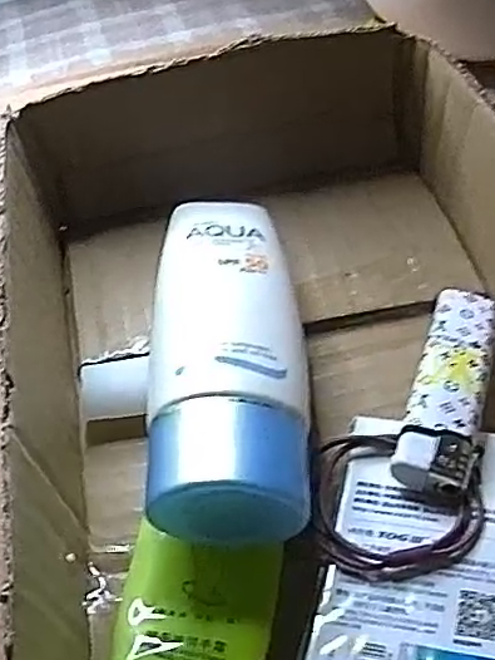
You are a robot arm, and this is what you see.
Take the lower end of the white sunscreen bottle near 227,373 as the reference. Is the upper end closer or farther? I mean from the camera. Farther
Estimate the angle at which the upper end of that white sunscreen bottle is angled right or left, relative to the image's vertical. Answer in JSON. {"direction": "left", "degrees": 3}
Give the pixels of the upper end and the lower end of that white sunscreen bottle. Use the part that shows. 213,202 and 233,545
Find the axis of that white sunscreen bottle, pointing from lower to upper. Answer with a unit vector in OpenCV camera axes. [-0.06, -0.65, 0.76]
